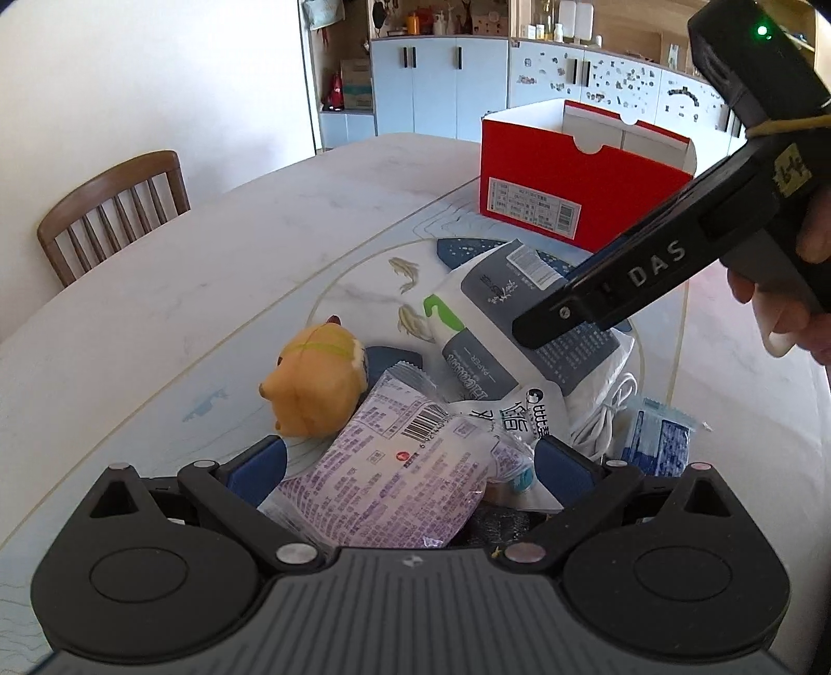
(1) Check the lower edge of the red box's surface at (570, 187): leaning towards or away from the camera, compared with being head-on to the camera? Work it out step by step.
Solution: Normal (right, down, forward): x=-0.60, y=0.56, z=-0.58
Result: away from the camera
